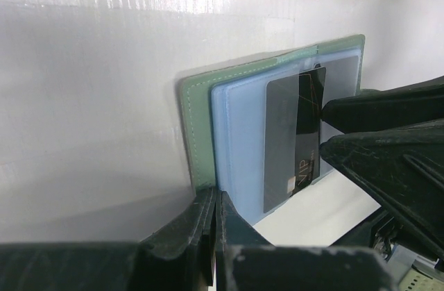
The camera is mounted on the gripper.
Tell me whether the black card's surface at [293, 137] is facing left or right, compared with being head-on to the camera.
right
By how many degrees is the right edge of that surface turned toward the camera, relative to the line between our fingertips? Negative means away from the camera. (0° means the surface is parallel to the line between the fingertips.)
-39
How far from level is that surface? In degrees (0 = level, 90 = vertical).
1 deg
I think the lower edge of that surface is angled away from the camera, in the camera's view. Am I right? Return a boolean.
true
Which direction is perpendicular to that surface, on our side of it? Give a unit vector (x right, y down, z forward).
(0.62, 0.26, -0.74)
